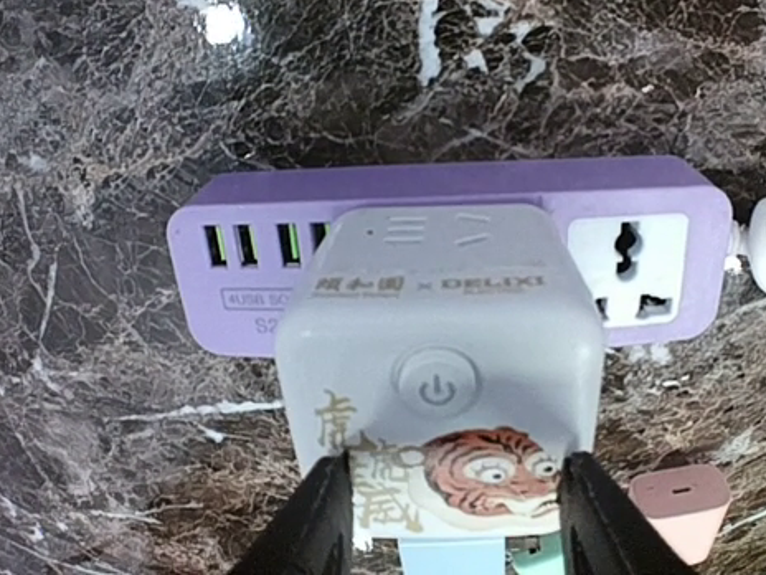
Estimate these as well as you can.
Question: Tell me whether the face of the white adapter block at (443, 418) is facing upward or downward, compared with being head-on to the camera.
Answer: down

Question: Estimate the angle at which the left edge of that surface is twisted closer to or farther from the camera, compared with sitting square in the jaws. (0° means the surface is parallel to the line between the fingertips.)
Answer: 0°

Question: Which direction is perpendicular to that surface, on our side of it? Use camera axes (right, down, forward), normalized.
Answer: x=-0.12, y=0.41, z=-0.90

